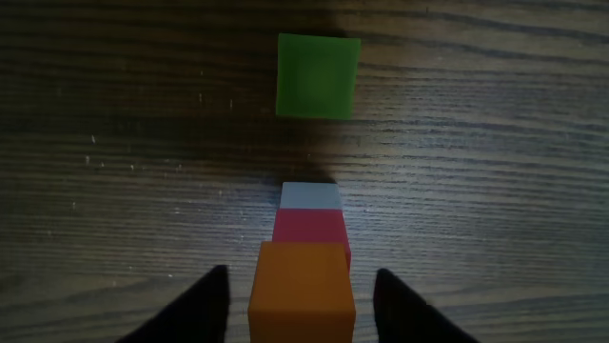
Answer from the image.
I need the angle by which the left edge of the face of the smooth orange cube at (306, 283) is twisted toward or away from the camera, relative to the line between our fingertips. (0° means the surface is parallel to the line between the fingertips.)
0°

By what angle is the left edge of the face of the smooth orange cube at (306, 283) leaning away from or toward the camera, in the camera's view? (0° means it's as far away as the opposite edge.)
0°

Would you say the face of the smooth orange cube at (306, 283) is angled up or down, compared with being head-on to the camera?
up

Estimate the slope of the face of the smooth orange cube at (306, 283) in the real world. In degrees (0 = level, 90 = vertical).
84°

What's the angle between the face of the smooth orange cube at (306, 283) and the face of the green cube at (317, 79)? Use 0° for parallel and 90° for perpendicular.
83°

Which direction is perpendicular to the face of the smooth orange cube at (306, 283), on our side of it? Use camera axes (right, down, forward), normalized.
[0.00, -0.88, -0.48]

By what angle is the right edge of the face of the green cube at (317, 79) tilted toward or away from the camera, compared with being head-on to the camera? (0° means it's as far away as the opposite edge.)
away by 2°

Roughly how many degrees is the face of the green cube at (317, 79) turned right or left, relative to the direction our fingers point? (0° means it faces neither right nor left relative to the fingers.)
right by 2°

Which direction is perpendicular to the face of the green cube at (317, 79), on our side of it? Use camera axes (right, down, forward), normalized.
[0.00, 0.37, -0.93]

